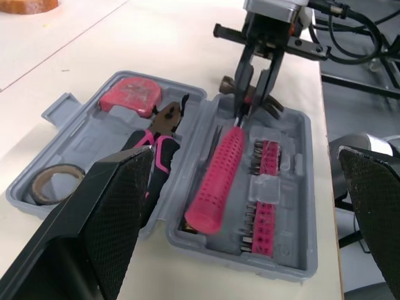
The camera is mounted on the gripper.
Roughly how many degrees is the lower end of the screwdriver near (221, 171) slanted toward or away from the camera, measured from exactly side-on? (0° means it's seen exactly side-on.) toward the camera by 44°
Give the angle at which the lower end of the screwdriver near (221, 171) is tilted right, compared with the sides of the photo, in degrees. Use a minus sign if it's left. -22
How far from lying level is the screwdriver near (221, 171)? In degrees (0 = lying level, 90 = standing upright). 6°
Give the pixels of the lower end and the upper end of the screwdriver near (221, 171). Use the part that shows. (198, 231) and (244, 113)
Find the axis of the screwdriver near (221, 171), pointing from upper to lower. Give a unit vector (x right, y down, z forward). x=-0.33, y=0.64, z=-0.69
